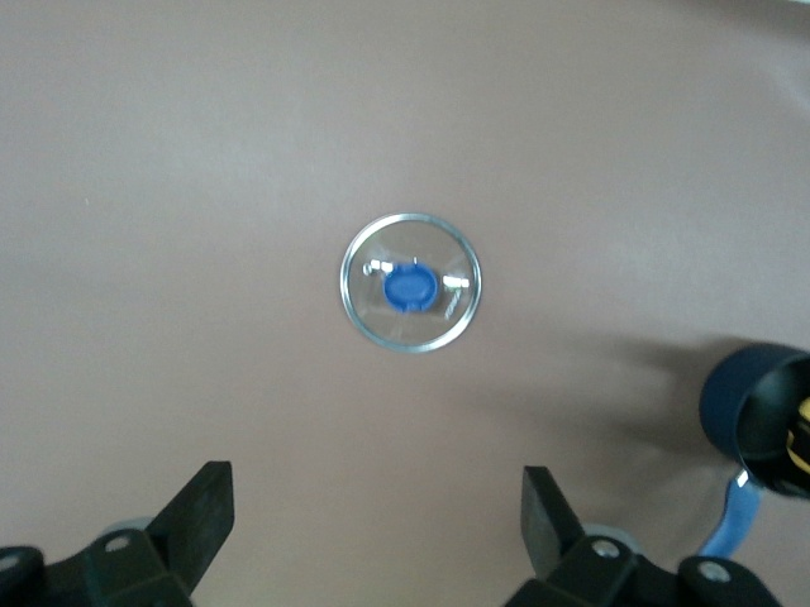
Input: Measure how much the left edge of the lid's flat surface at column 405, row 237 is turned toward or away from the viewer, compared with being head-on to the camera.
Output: 2 degrees away from the viewer
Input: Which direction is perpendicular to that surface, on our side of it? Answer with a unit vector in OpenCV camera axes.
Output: (-0.03, 0.12, -0.99)
